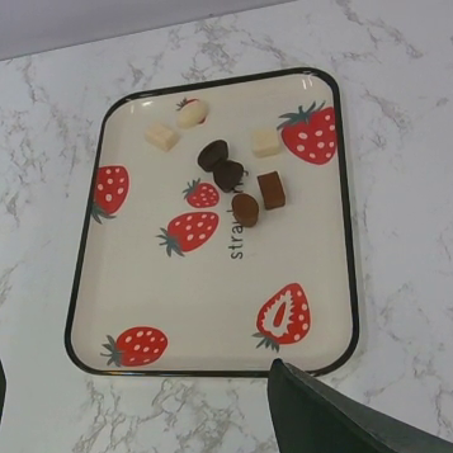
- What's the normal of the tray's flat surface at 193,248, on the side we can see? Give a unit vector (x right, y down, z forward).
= (-0.14, -0.54, -0.83)
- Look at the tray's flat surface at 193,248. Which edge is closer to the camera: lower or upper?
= Lower.
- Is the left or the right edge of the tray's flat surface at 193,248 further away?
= Left.
